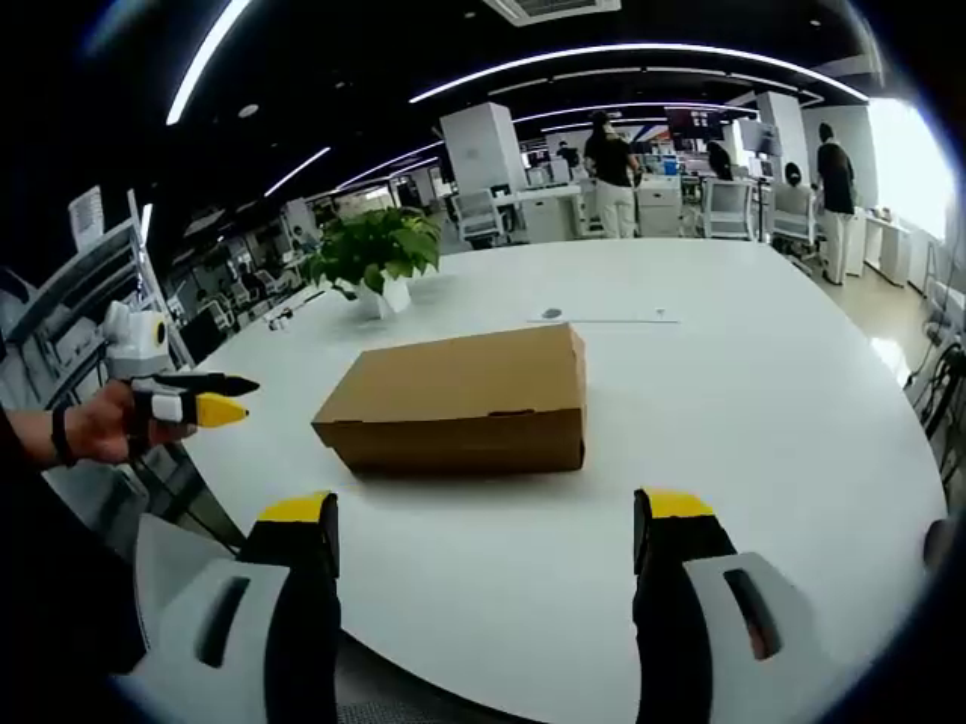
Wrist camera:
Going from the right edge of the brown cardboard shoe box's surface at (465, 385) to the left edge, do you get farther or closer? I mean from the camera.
farther

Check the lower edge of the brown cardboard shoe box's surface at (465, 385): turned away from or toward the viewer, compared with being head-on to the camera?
toward

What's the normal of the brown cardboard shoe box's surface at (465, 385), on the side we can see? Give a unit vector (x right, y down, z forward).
x=-0.24, y=-0.81, z=-0.53

